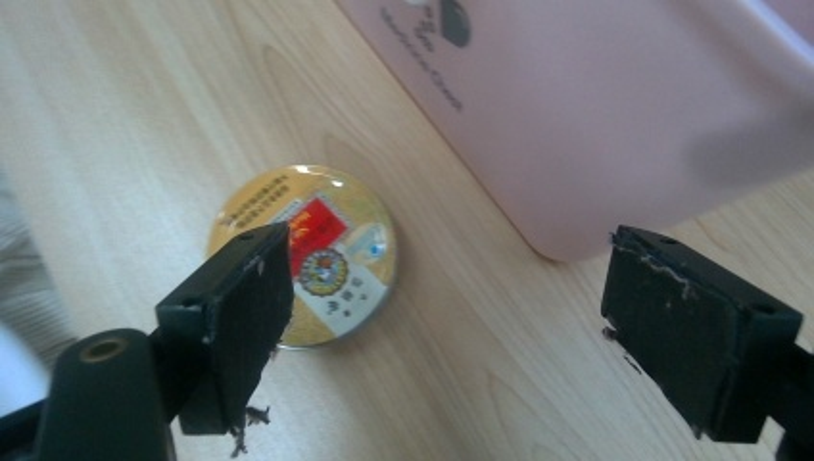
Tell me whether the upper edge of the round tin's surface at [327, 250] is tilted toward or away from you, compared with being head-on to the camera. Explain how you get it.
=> Normal (right, down, forward): [0.08, -0.30, -0.95]
Result: Away from me
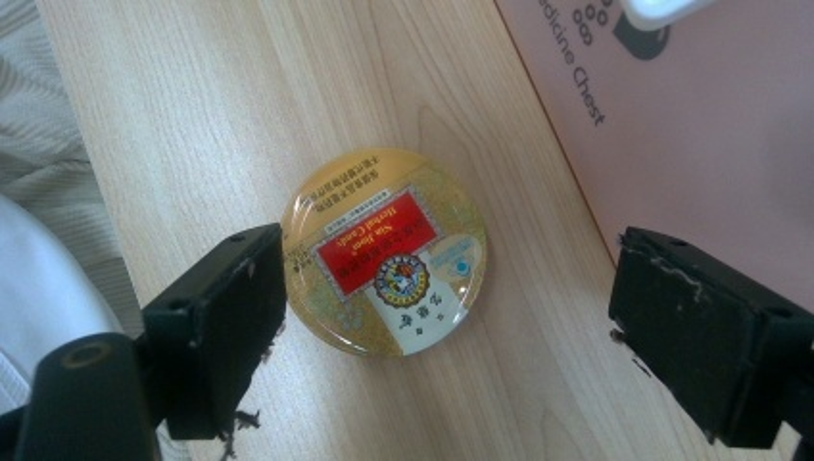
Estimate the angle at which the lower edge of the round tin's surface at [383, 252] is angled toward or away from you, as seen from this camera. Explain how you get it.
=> Normal (right, down, forward): [0.07, -0.09, -0.99]
Result: 2° toward me
